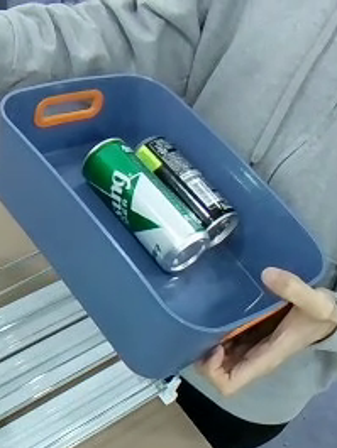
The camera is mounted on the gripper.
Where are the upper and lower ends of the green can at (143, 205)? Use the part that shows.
(91, 149) and (194, 261)
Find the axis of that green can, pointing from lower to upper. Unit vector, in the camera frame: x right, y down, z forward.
[-0.63, -0.71, 0.32]
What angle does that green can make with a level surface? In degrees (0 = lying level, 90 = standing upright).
5 deg
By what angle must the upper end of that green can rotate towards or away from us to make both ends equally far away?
turn it 22 deg towards us
